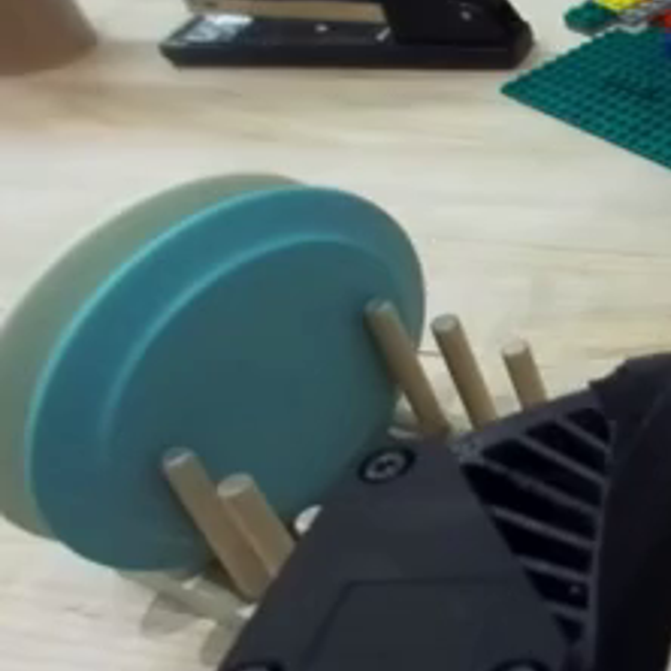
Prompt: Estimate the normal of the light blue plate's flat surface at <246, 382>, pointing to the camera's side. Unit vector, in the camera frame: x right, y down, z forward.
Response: [0.64, 0.38, -0.67]

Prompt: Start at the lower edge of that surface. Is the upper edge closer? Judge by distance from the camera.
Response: yes

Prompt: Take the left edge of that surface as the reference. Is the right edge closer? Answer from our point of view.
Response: no

